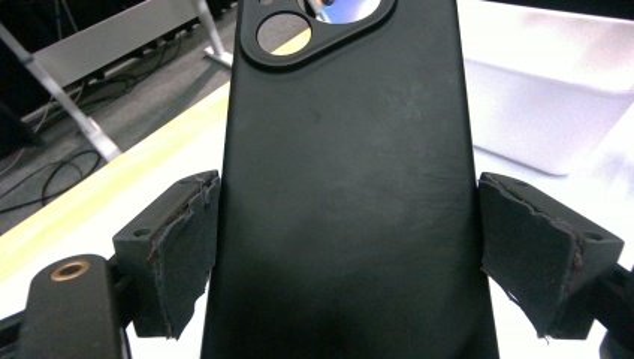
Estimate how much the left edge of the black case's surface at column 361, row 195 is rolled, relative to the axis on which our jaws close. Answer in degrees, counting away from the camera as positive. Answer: 2
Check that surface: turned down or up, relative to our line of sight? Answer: Up
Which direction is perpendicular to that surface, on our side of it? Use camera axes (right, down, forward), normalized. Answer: x=-0.04, y=-0.20, z=-0.98
